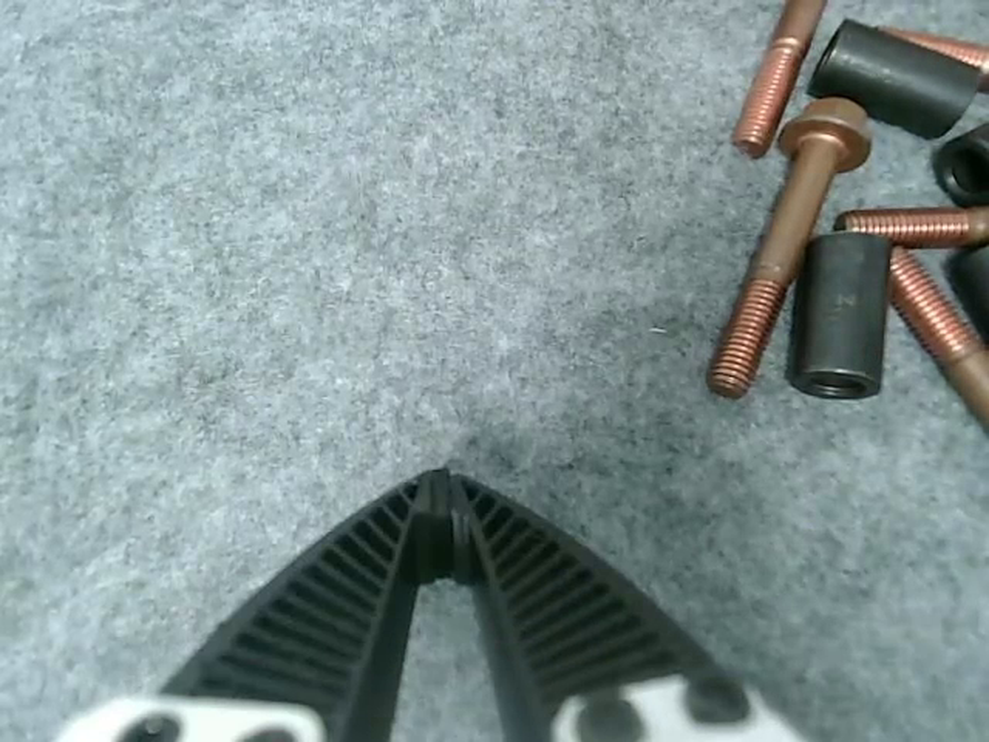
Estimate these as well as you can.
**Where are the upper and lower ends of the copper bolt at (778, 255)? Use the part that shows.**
(841, 99) and (721, 395)

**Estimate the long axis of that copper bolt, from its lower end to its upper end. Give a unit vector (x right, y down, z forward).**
x=0.42, y=-0.89, z=0.18

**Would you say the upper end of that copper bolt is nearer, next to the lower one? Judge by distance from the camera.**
No.

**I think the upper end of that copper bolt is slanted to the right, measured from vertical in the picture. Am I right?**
Yes.

